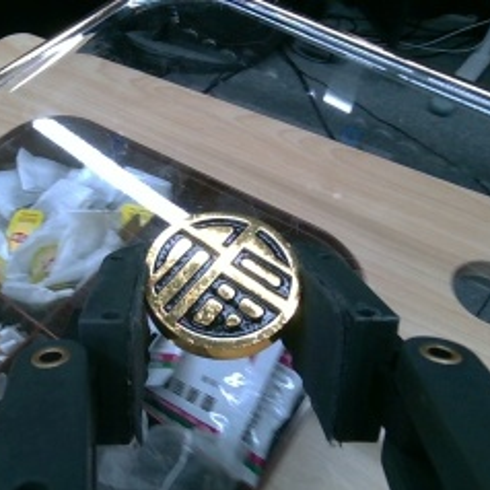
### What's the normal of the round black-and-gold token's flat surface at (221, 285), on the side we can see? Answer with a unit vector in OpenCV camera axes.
x=0.04, y=-0.48, z=-0.88

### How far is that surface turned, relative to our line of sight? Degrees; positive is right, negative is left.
0

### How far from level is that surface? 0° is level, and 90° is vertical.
10°

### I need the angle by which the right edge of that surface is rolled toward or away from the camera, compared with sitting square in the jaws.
toward by 5°

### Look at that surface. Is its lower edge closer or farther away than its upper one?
closer

